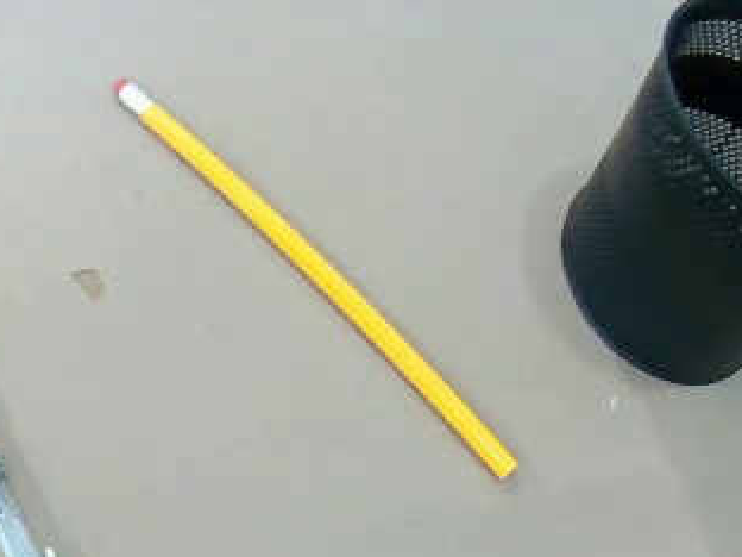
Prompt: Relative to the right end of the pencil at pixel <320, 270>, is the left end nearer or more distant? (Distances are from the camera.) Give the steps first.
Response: Ends: left <115, 84>; right <509, 473>
Axis, right to left (right, down, forward): [-0.68, -0.69, 0.25]
Result: more distant

